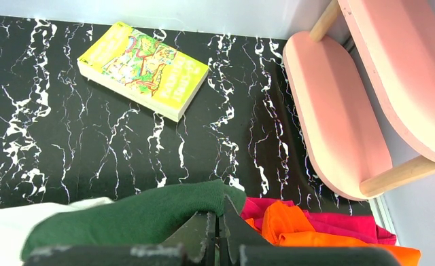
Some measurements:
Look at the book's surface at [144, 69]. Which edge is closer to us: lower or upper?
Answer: lower
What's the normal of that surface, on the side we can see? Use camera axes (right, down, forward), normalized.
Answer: (0.21, -0.50, -0.84)
